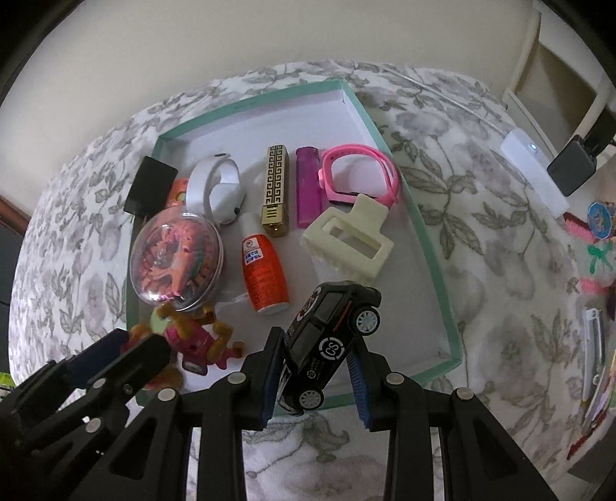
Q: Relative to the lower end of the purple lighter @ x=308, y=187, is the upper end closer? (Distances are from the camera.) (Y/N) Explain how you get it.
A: Ends: upper x=307, y=146; lower x=309, y=228
Axis, lower to upper (right, down, forward): x=-0.02, y=-0.93, z=0.35
Result: N
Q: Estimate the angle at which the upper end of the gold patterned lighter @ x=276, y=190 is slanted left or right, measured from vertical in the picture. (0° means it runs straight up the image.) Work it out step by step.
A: Ends: upper x=280, y=144; lower x=273, y=236
Result: 4 degrees right.
